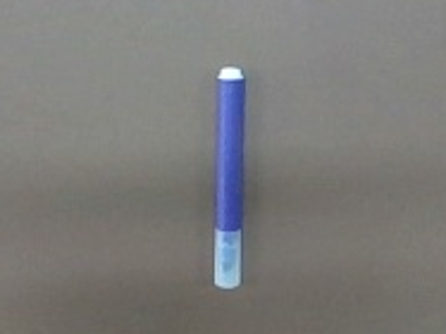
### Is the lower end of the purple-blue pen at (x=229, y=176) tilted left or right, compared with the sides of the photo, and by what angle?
1° left

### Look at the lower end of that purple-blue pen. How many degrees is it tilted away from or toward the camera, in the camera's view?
14° away

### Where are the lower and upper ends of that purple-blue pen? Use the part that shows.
(x=226, y=287) and (x=232, y=67)

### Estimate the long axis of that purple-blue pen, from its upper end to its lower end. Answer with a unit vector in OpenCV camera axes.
x=-0.03, y=0.97, z=0.23

